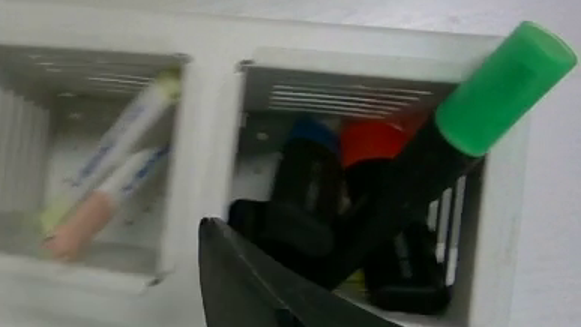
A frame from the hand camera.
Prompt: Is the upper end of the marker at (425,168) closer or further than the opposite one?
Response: Closer.

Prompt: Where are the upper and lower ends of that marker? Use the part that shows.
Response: (554,35) and (314,280)

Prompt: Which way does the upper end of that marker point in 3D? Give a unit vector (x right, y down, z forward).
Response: x=0.50, y=-0.68, z=-0.53

